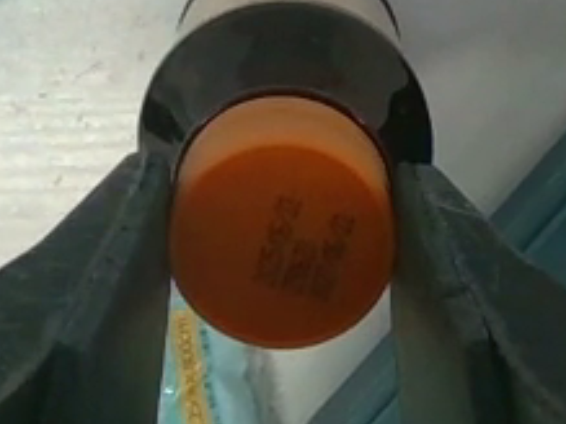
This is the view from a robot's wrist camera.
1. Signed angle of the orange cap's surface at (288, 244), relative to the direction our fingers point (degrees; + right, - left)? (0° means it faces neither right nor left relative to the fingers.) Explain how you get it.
Normal (right, down, forward): (-0.01, 0.37, -0.93)
Fingers: (0.01, -0.85, 0.52)
Result: 0
